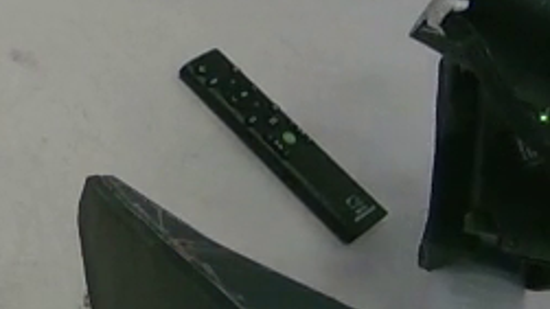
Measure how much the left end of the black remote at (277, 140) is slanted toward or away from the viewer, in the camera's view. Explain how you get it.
Ends: left (193, 58); right (367, 229)
Axis, right to left (right, down, forward): [-0.68, -0.73, 0.12]
Result: 7° away from the viewer
